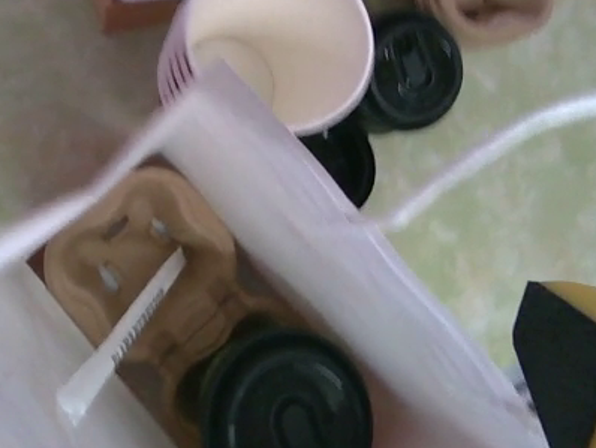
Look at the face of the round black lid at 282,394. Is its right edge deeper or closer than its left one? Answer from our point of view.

deeper

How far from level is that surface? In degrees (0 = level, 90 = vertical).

13°

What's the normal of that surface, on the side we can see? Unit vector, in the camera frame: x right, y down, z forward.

x=0.25, y=-0.22, z=-0.94

